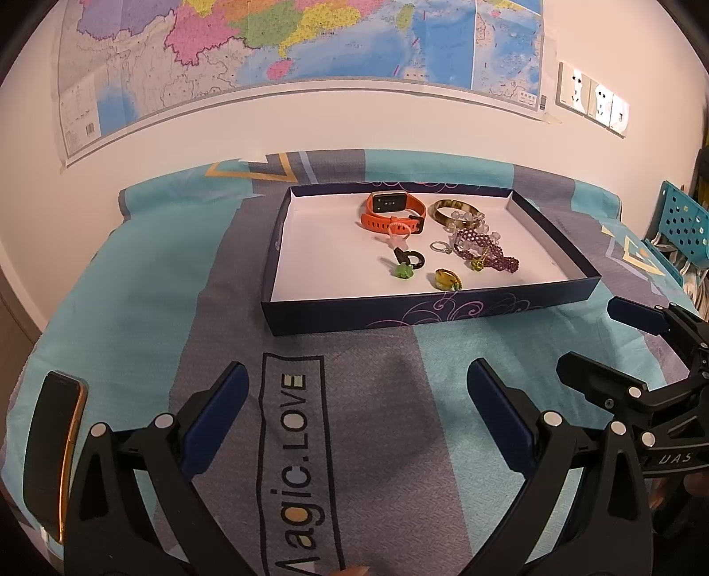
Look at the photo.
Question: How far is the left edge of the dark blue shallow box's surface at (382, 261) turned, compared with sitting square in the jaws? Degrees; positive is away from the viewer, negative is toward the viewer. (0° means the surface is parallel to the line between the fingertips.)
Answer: 0

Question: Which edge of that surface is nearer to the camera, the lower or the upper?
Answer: The lower edge.

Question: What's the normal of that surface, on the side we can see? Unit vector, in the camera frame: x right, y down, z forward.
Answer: x=0.01, y=-0.71, z=-0.71

